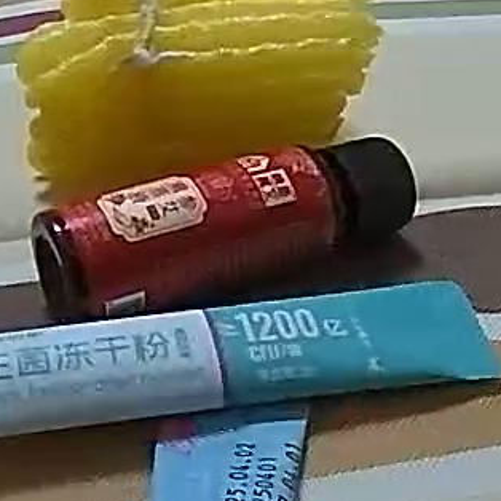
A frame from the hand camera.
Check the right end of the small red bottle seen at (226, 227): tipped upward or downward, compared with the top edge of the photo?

up

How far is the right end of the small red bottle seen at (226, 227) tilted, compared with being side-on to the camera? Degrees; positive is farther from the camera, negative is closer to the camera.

24

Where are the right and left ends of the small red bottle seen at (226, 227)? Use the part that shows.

(413, 174) and (40, 285)

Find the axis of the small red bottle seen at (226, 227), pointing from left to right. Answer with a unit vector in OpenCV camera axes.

[0.87, -0.27, 0.41]

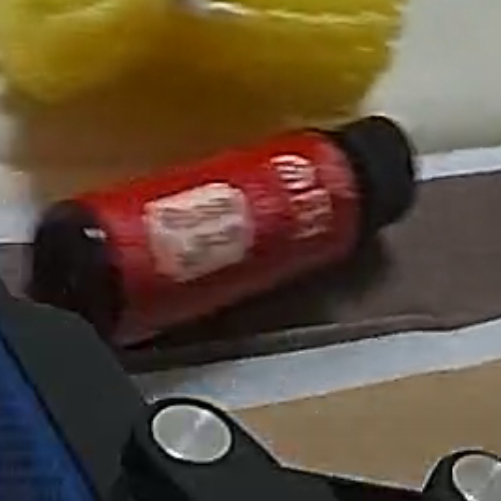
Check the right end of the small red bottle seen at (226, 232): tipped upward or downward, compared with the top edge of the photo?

up

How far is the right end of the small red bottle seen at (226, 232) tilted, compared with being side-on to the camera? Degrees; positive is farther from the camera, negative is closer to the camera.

38

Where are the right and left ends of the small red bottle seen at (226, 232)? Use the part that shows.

(416, 162) and (31, 291)

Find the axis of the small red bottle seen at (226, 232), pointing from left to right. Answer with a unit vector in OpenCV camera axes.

[0.76, -0.22, 0.61]

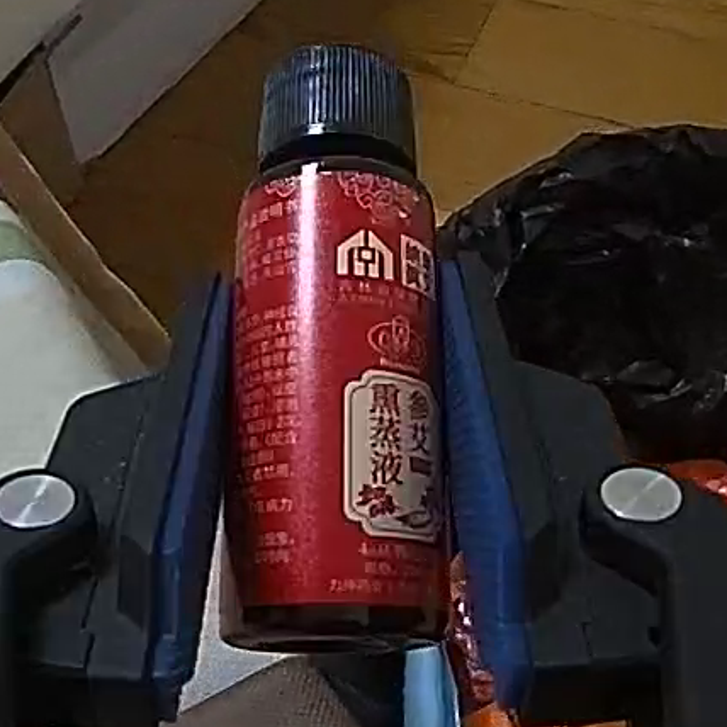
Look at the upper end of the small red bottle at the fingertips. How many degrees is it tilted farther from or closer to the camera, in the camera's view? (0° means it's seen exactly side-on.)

farther by 27°

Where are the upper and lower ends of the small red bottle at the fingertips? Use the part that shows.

(331, 46) and (334, 650)

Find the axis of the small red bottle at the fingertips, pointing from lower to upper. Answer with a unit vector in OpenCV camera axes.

[-0.02, -0.91, 0.41]

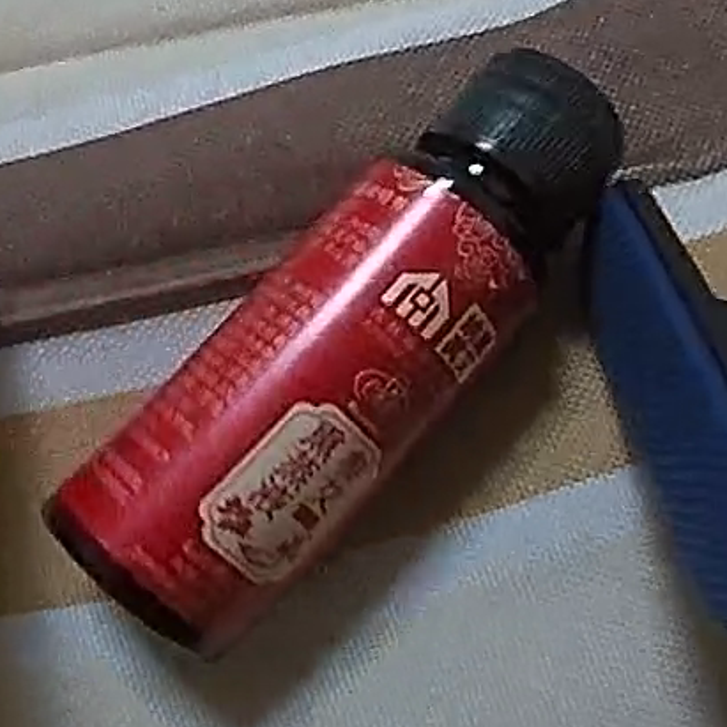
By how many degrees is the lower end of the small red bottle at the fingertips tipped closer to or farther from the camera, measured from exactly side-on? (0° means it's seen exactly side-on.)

closer by 13°

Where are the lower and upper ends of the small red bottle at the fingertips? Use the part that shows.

(109, 597) and (589, 77)

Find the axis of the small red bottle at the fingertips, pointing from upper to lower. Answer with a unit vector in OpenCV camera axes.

[-0.65, 0.73, -0.19]

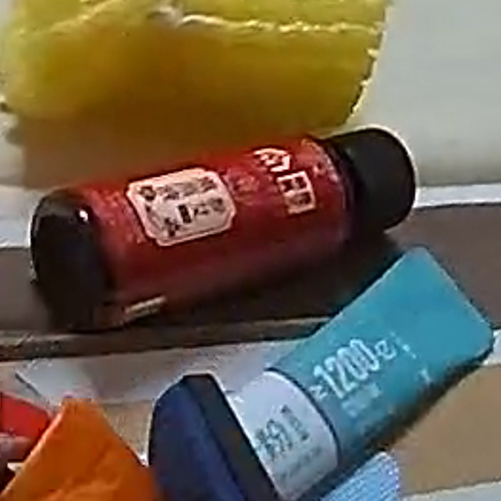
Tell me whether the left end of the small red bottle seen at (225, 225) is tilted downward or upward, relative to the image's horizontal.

down

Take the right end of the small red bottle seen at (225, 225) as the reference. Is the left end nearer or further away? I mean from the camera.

nearer

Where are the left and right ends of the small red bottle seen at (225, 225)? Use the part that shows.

(36, 282) and (412, 164)

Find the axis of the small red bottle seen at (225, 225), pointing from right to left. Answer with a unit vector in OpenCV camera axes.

[-0.80, 0.26, -0.55]

